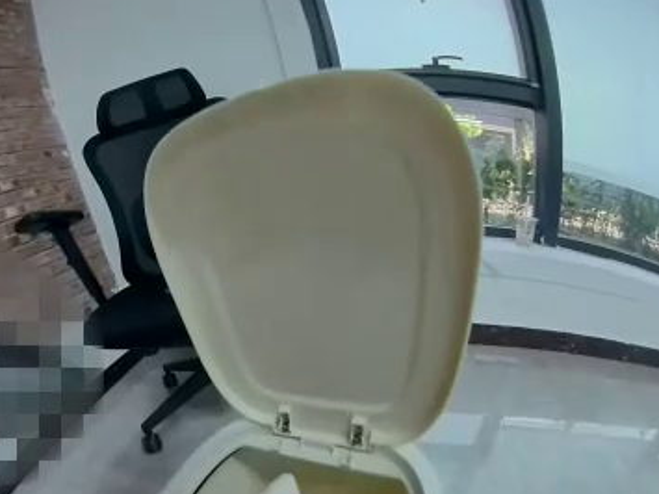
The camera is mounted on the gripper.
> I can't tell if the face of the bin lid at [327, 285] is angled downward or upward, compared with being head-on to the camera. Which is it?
Down.
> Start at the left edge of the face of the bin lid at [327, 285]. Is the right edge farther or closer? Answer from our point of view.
Closer.
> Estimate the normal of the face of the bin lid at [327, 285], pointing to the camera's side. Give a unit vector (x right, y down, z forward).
x=-0.22, y=0.20, z=-0.95
